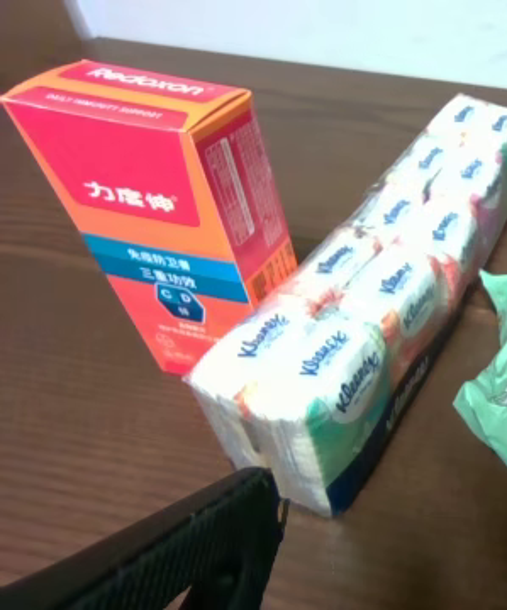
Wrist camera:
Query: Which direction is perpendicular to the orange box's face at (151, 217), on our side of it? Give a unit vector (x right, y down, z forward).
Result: (-0.46, 0.69, -0.56)
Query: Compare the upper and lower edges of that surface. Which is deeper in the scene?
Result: lower
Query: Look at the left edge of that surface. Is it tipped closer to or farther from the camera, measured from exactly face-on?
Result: farther
